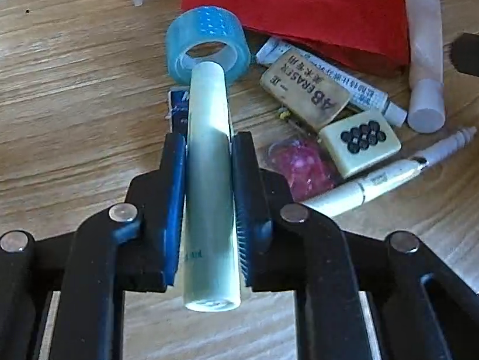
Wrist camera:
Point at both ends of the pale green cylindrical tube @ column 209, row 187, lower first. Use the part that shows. column 211, row 311 and column 207, row 61
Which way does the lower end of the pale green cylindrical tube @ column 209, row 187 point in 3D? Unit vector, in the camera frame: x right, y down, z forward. (0.07, 0.83, -0.56)
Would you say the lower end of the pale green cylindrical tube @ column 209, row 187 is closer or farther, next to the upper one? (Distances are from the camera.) Closer.
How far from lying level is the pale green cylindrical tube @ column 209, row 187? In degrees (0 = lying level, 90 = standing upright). 12 degrees.
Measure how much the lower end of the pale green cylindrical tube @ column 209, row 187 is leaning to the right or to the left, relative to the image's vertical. 1 degree right.
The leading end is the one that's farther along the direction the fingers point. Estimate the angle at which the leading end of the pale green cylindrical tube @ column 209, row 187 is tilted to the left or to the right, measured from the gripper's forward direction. 1 degree left.
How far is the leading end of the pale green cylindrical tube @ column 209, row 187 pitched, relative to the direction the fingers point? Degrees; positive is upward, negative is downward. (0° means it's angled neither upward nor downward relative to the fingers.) 20
